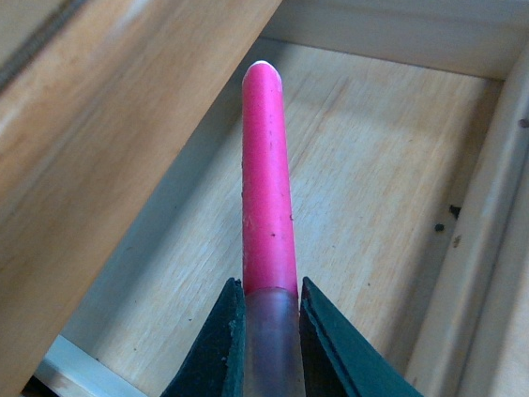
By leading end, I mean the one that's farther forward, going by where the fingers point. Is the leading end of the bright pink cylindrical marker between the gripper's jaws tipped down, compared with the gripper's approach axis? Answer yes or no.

No

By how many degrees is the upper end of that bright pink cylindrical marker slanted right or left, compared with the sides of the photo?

2 deg left

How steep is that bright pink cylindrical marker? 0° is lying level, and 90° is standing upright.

6 deg

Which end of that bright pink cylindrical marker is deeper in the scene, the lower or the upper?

The upper end

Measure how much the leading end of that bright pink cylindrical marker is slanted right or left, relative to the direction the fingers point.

1 deg right

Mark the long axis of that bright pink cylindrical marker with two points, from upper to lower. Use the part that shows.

<262, 61> and <269, 295>

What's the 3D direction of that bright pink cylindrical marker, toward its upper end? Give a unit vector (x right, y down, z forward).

(-0.02, -0.82, 0.57)

